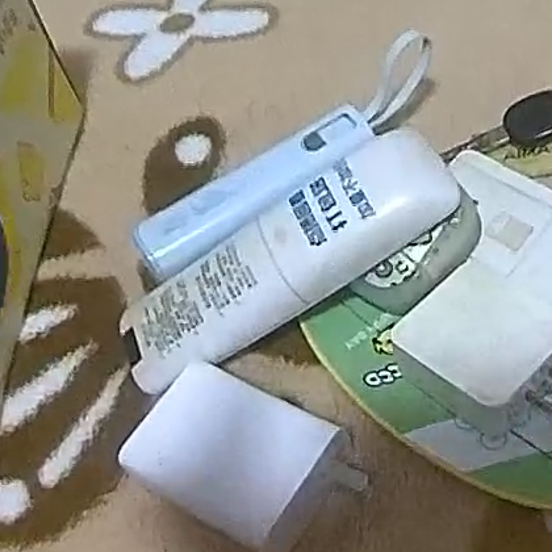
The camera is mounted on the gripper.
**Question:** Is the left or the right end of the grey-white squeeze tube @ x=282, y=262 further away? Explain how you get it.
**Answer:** Ends: right x=436, y=153; left x=124, y=364
Axis, left to right (right, down, forward): [0.78, -0.54, -0.31]
Result: the left end

